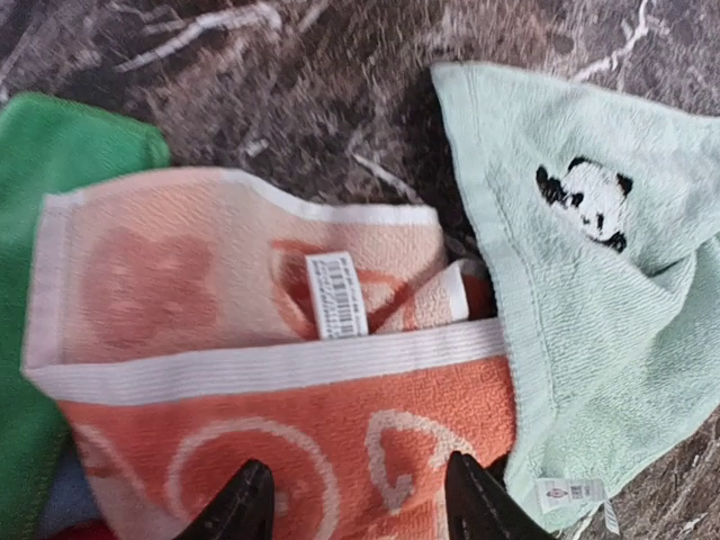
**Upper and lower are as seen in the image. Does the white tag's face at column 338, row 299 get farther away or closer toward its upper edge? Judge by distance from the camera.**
farther away

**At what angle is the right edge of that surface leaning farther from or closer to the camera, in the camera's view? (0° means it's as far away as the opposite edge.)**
6 deg farther from the camera

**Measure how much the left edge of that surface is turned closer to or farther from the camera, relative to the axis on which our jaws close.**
8 deg closer to the camera

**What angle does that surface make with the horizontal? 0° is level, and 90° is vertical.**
24 deg

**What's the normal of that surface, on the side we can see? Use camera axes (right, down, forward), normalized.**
[0.15, -0.40, -0.91]

